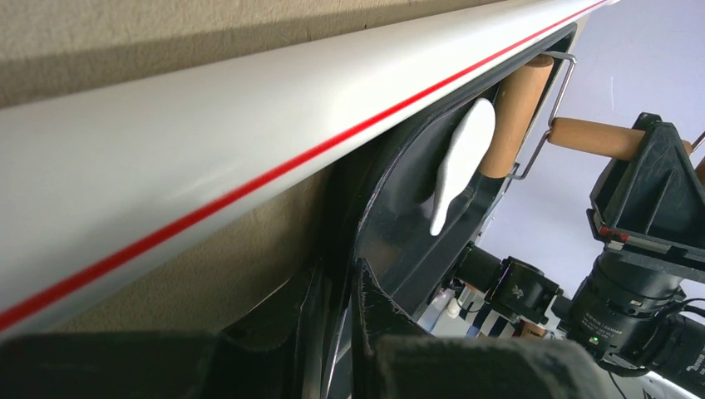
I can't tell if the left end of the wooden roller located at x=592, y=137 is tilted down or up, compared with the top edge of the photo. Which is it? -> up
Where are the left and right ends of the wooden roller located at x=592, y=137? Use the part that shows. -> x=551, y=128 and x=637, y=148
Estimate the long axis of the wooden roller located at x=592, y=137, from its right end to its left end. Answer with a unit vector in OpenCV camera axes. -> (-0.91, -0.29, 0.29)
